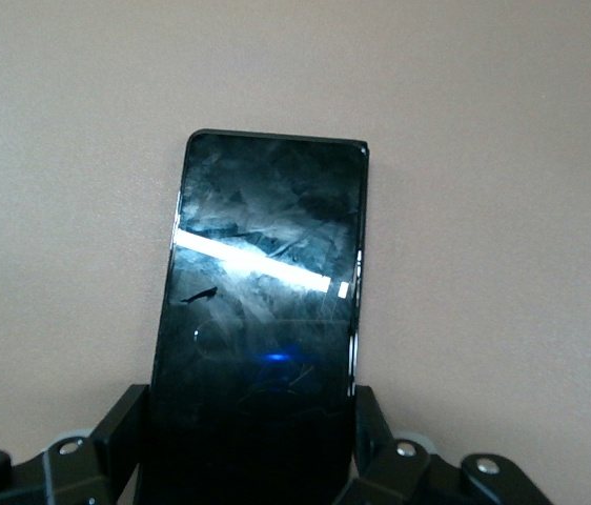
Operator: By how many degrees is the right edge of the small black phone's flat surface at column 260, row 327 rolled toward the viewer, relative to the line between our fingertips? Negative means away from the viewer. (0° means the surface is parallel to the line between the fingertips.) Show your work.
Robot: Normal (right, down, forward): (0.01, -0.18, -0.98)
Line between the fingertips: (1.00, -0.01, 0.05)
Result: 2
